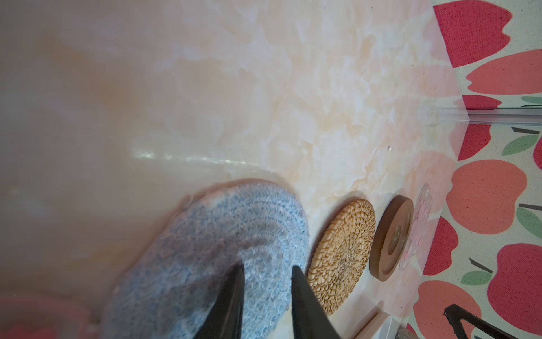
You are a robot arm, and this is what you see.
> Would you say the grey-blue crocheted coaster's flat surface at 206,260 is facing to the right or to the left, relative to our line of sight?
Right.
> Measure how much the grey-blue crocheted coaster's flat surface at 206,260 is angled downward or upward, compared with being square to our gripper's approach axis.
Up by 15 degrees.
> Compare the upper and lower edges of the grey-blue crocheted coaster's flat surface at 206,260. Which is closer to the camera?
Upper.
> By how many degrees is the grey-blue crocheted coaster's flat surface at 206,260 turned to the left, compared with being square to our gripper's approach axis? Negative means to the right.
-38
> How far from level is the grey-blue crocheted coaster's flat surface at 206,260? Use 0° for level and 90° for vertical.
3 degrees.
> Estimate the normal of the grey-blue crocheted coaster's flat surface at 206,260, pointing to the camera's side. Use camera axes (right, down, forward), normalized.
(0.61, 0.18, -0.77)
